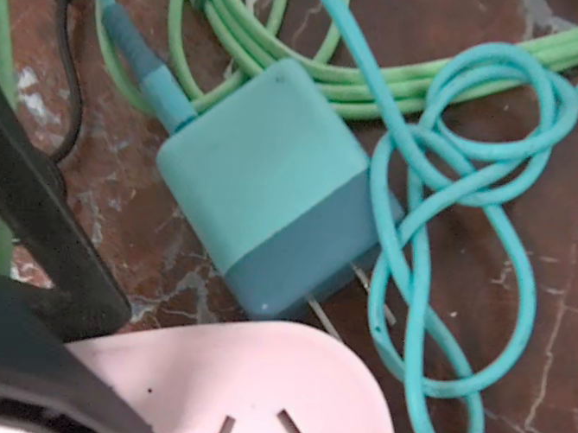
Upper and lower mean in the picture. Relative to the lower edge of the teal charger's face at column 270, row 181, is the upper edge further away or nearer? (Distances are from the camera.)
further away
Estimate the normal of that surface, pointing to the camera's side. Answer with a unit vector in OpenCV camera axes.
[-0.06, -0.34, -0.94]
